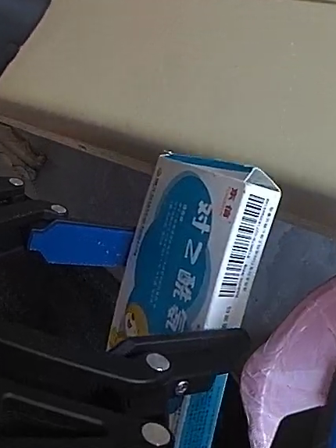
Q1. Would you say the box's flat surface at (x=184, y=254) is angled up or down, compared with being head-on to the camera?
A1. up

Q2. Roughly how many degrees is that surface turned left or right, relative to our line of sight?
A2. left by 49°

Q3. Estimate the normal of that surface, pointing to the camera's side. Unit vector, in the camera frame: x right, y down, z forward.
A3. x=-0.78, y=-0.15, z=-0.61

